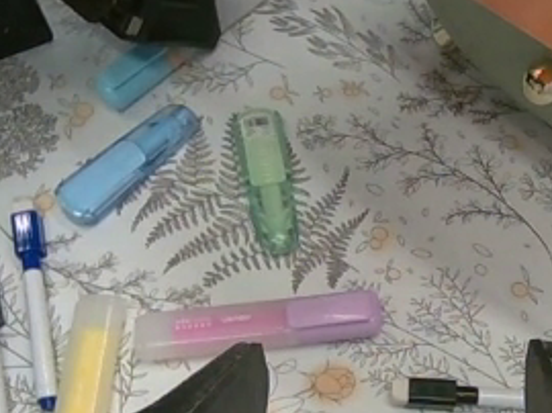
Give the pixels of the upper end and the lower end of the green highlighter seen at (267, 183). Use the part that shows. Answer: (255, 110) and (280, 255)
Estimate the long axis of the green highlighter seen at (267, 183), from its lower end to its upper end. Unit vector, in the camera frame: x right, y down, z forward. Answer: [-0.15, -0.90, 0.41]
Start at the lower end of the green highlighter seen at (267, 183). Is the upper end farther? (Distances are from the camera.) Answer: Yes.
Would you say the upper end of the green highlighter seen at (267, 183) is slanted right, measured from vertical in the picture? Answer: No.
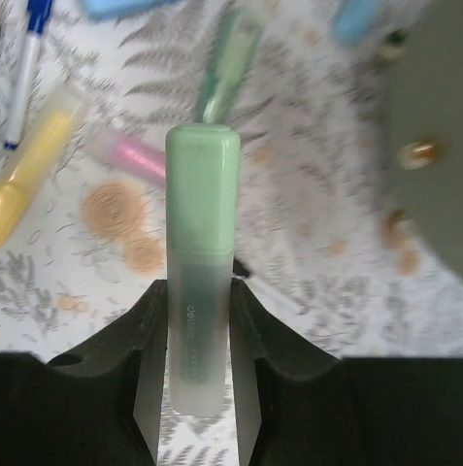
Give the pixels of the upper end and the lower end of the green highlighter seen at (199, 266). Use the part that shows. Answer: (203, 124) and (196, 415)
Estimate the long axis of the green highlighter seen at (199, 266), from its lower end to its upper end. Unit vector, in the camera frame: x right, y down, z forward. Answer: [0.05, -0.95, -0.30]
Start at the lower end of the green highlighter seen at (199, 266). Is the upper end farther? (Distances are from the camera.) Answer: No.
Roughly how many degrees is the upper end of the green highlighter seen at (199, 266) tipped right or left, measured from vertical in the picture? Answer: 1 deg right.
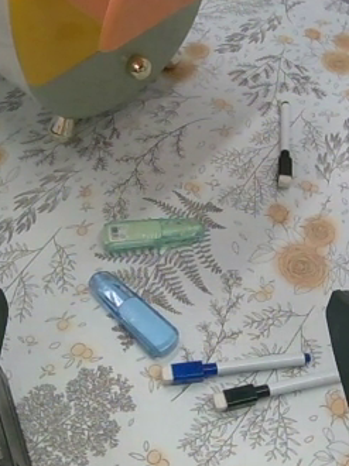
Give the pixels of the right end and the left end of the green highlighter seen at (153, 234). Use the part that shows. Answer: (204, 230) and (102, 237)
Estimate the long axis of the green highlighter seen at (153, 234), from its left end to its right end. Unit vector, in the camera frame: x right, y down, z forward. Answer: [0.97, -0.07, 0.22]
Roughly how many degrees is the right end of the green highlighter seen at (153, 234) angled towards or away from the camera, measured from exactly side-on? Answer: 11 deg away from the camera.
